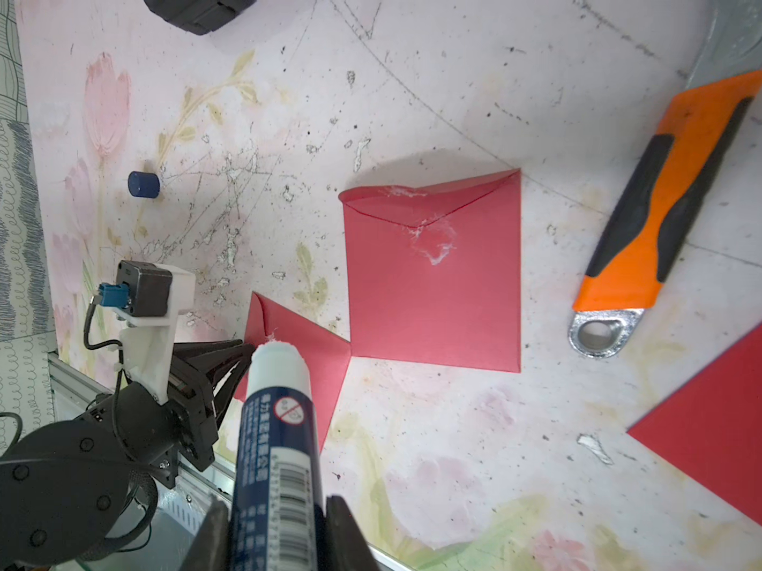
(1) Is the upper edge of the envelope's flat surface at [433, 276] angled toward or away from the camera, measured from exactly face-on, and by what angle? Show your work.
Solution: Normal (right, down, forward): (-0.35, 0.12, -0.93)
Result: 6 degrees toward
